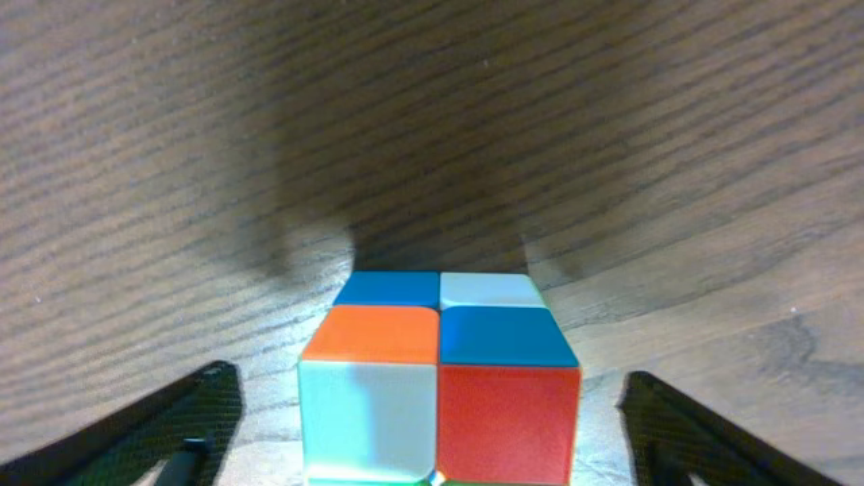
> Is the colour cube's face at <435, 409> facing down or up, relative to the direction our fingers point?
up
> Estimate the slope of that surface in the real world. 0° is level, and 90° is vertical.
4°
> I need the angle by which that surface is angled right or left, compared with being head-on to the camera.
2° left
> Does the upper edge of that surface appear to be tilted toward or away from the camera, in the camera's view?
toward the camera
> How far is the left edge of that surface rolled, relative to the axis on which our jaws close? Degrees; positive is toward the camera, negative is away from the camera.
-2
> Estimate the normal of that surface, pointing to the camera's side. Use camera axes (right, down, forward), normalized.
[-0.04, 0.17, -0.98]
